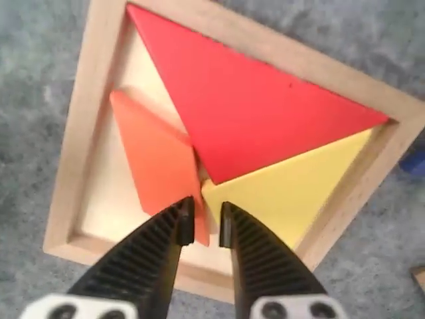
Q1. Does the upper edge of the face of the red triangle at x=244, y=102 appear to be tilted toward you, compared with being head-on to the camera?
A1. yes

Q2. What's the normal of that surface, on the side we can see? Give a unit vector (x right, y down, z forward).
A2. x=-0.03, y=0.47, z=-0.88

